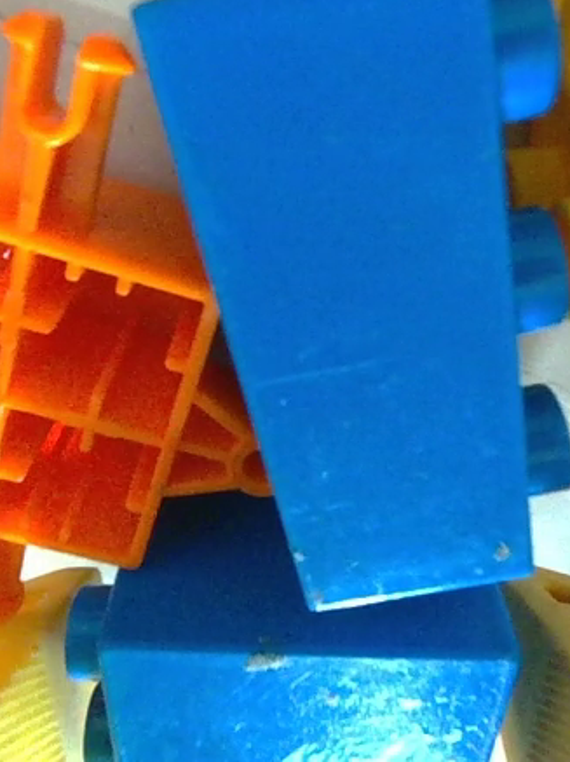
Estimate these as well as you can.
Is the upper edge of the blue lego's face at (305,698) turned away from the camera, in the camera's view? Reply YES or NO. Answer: NO
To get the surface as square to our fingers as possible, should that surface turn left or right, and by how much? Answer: turn it 1° right
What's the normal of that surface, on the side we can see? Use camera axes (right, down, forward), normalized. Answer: x=-0.01, y=0.47, z=-0.88
